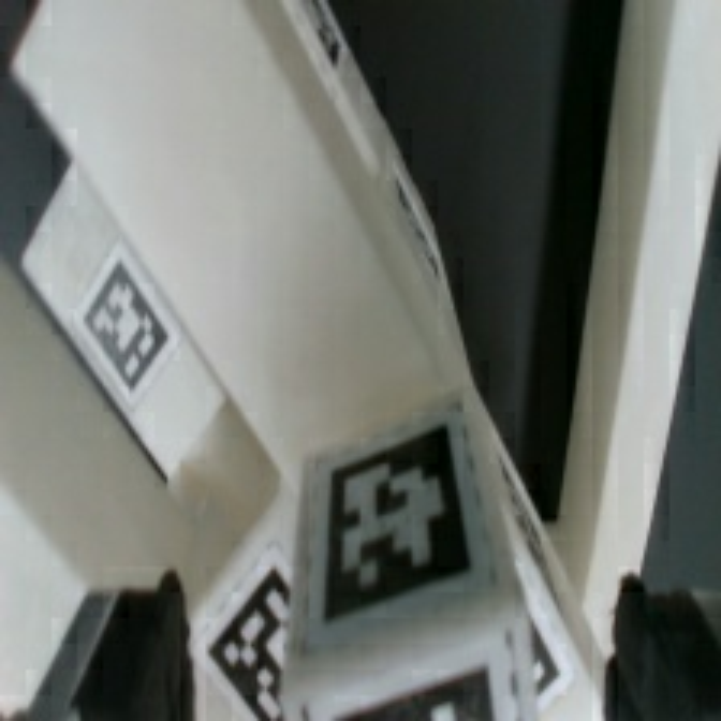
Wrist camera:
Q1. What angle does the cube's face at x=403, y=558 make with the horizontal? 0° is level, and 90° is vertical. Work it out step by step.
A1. Normal (right, down, forward): [-0.28, -0.87, -0.41]
Up: [0.00, 0.44, -0.90]
Result: 89 degrees

